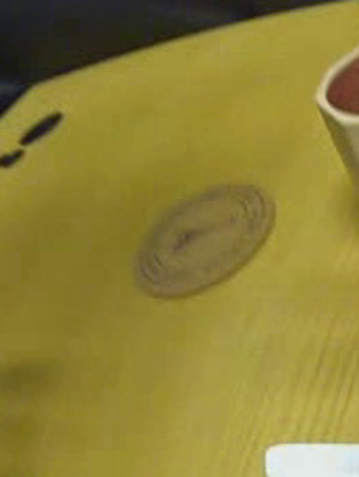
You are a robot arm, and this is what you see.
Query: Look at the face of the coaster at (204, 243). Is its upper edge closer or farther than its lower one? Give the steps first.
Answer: Normal (right, down, forward): x=-0.53, y=-0.66, z=-0.53
Result: Farther.
